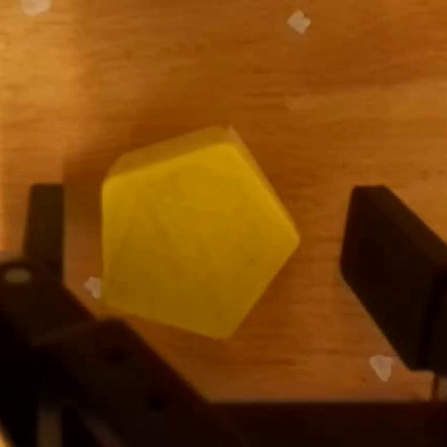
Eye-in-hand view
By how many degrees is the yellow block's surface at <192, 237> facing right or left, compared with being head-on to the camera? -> 0 deg.
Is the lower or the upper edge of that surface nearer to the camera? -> Upper.
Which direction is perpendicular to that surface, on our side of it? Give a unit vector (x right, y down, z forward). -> x=0.04, y=0.37, z=-0.93
